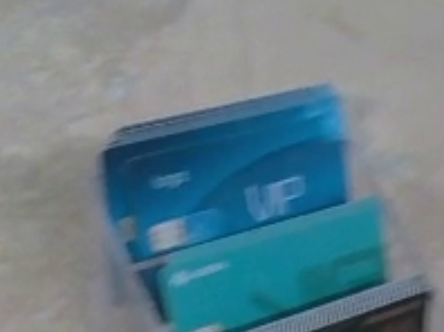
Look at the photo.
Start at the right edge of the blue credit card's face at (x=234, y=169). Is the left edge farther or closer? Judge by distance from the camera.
Closer
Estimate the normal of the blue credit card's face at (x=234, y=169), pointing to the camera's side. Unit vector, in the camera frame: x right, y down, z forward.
x=0.48, y=0.02, z=-0.88
